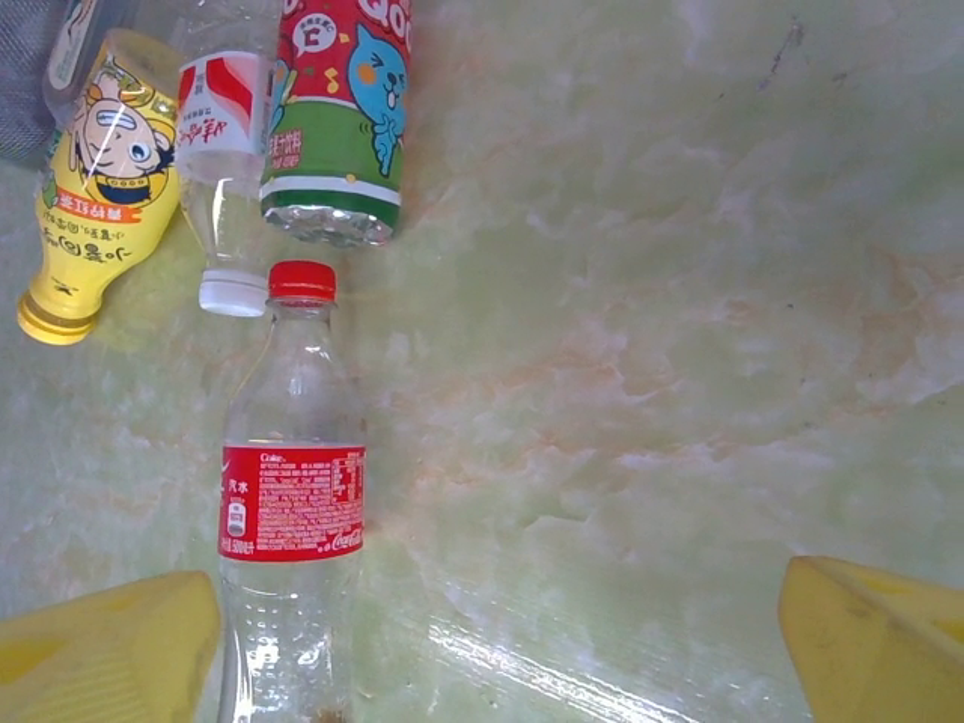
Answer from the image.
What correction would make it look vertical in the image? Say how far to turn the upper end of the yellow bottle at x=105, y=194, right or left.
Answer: turn it left by 18°
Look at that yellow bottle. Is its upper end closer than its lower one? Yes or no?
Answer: yes
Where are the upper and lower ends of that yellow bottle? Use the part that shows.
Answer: x=155, y=41 and x=56, y=344
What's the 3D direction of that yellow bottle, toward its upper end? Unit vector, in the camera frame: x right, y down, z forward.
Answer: x=0.58, y=-0.63, z=-0.51
